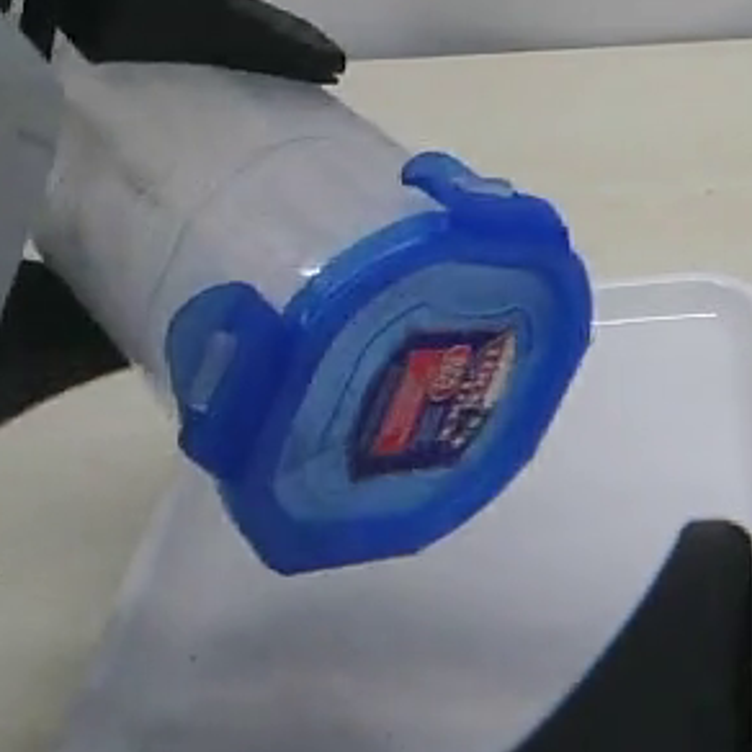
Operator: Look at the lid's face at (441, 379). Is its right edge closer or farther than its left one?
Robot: Farther
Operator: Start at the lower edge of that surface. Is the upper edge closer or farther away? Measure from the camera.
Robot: Closer
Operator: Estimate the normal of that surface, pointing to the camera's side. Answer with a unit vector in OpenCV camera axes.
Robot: [0.45, 0.56, -0.69]
